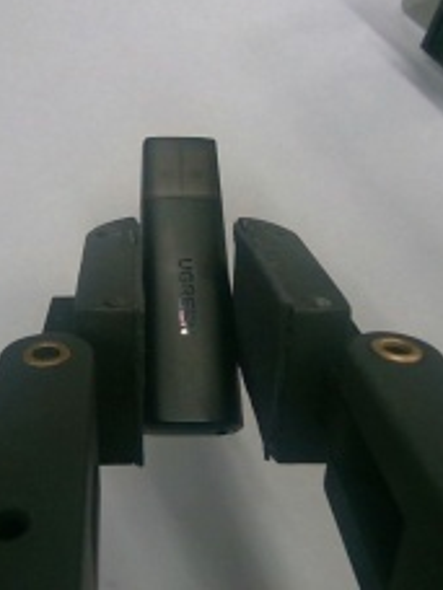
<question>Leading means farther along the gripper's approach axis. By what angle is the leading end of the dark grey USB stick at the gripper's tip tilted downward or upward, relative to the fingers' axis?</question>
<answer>up by 41 deg</answer>
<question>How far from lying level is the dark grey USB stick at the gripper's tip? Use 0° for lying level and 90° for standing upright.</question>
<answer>2 deg</answer>
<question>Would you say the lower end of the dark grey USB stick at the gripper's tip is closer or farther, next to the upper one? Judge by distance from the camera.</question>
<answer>closer</answer>
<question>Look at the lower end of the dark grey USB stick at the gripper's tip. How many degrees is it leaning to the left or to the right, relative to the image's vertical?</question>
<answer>right by 4 deg</answer>
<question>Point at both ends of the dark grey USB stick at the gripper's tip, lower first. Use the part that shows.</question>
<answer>(197, 432) and (175, 136)</answer>
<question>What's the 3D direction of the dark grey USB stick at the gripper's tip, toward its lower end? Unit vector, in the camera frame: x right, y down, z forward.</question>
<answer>(0.09, 0.87, -0.49)</answer>
